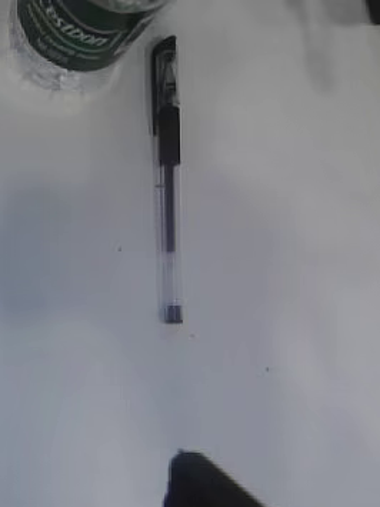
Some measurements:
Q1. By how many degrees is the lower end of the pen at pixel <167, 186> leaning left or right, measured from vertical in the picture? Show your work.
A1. Ends: lower <171, 323>; upper <163, 37>
Result: Right by 2 degrees.

